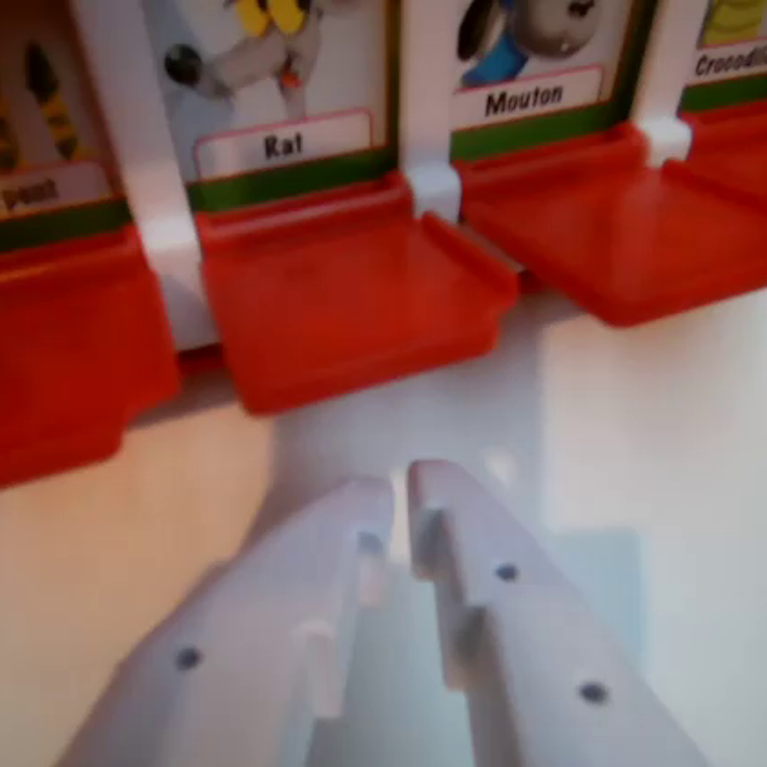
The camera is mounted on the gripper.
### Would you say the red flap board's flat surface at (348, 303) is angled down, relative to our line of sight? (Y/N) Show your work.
Normal (right, down, forward): [-0.05, -0.83, -0.55]
Result: N

